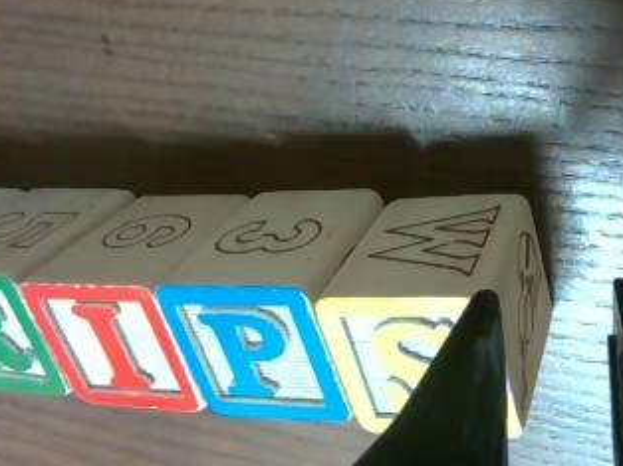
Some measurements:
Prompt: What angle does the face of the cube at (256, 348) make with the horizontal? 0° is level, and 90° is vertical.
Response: 2 degrees

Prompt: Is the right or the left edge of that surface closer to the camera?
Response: the right edge

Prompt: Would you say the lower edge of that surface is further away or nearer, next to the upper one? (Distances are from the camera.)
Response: further away

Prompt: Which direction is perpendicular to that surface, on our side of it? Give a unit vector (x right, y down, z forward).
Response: [-0.45, 0.54, -0.71]

